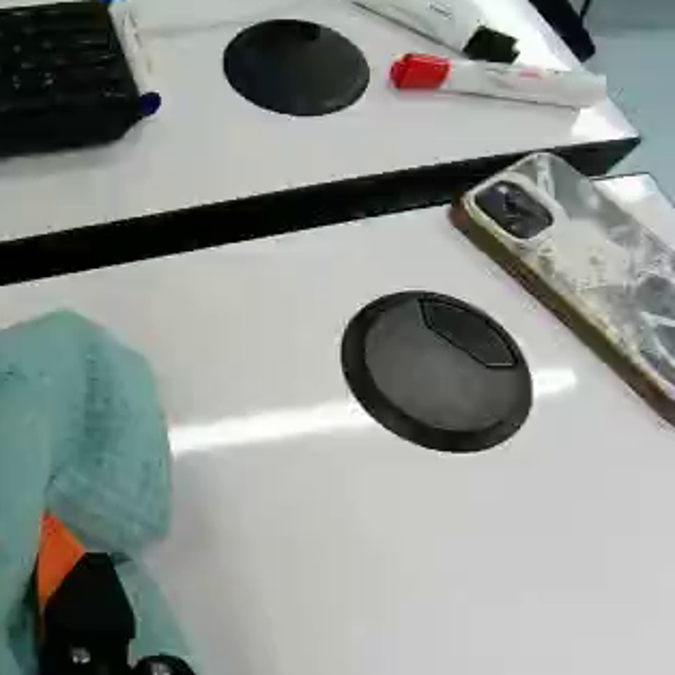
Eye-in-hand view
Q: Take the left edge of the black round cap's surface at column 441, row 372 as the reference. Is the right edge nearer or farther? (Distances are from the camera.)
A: Farther.
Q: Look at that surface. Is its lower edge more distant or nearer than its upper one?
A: Nearer.
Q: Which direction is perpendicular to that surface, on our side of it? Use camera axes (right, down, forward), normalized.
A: [0.43, -0.52, -0.74]
